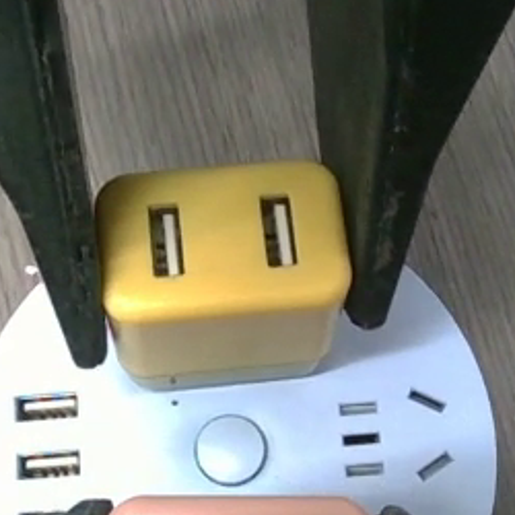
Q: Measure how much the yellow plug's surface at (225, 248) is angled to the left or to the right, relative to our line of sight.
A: 0°.
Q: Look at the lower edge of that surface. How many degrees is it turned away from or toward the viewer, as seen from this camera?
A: Toward the viewer by 22°.
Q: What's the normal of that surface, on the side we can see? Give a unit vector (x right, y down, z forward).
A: x=0.03, y=-0.36, z=-0.93
